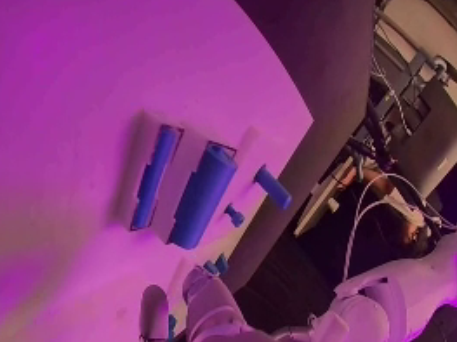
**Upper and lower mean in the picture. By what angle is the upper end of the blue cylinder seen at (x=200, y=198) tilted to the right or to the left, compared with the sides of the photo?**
to the right by 25 degrees

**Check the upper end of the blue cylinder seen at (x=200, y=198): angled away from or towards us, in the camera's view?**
towards us

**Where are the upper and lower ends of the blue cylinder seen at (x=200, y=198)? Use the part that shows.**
(x=223, y=150) and (x=178, y=246)

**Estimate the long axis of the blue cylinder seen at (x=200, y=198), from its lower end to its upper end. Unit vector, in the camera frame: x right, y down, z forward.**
[0.51, -0.81, -0.28]

